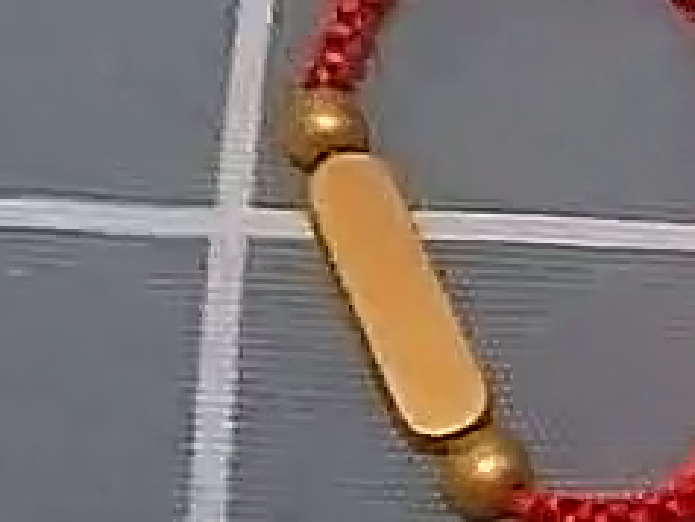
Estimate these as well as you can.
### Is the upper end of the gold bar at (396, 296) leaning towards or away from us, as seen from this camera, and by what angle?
22 degrees away

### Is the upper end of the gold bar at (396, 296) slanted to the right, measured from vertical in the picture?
no

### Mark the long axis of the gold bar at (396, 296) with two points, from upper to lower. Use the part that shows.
(334, 154) and (459, 437)

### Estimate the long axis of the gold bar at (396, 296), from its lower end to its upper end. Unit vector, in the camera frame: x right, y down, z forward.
[-0.36, -0.84, 0.40]

